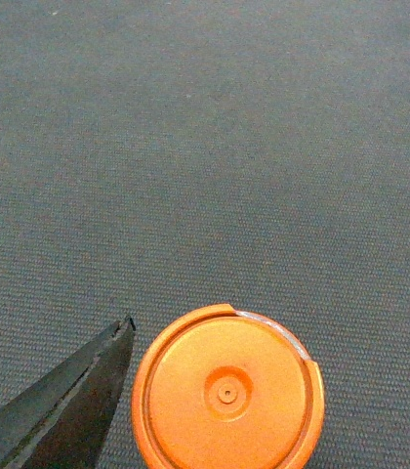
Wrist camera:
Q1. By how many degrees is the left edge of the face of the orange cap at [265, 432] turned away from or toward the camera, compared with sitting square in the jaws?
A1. toward by 1 deg

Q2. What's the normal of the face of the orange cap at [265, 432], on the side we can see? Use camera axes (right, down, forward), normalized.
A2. (-0.07, -0.51, -0.86)

